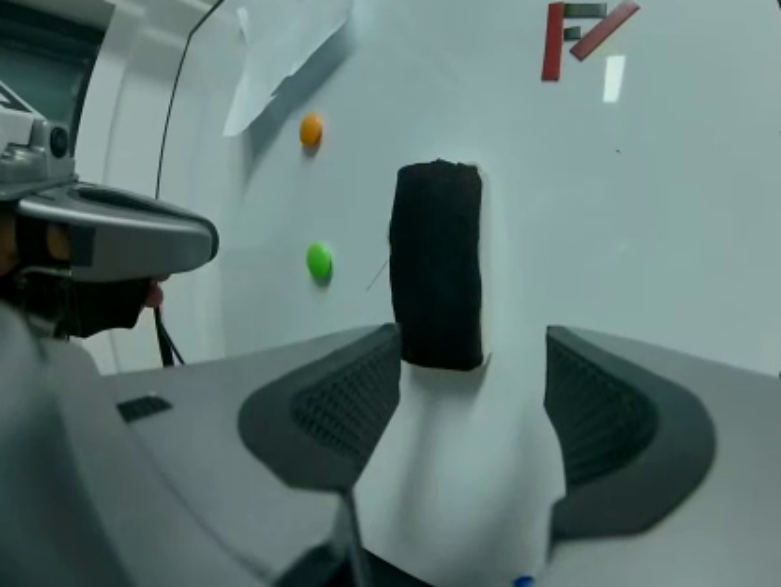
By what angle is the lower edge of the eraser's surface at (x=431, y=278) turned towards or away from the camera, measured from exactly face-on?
away from the camera by 13 degrees
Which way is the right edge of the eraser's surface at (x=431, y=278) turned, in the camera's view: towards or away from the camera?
towards the camera
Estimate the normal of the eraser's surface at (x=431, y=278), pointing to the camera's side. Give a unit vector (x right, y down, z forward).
x=-0.62, y=0.22, z=-0.75
